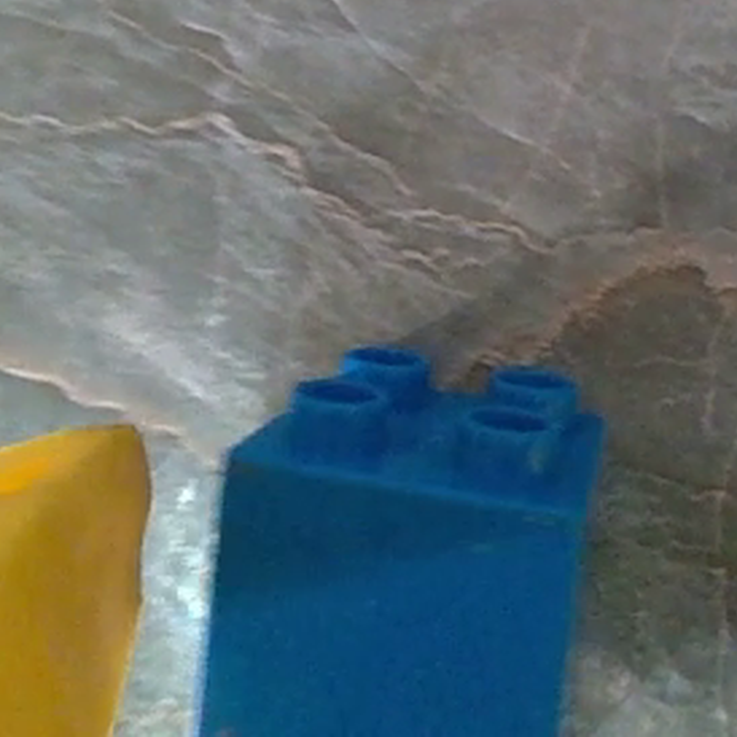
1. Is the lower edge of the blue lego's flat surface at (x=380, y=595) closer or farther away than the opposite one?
Farther away.
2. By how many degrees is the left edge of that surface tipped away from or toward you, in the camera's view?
Away by 15°.
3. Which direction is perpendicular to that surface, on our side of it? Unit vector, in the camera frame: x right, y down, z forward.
x=-0.26, y=0.21, z=-0.94
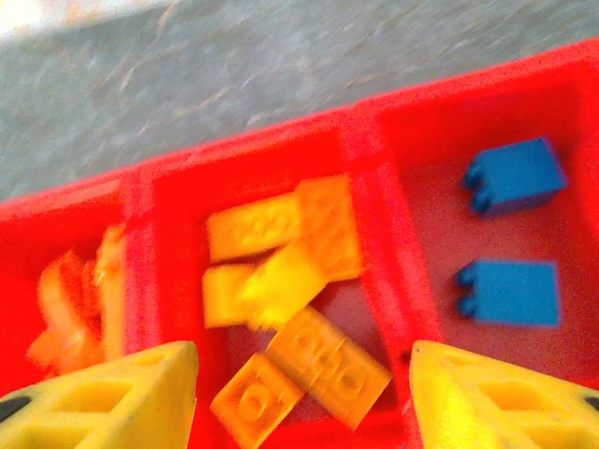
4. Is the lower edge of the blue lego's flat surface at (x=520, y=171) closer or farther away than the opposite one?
Closer.
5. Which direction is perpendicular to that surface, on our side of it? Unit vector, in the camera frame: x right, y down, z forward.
x=-0.24, y=-0.25, z=-0.94
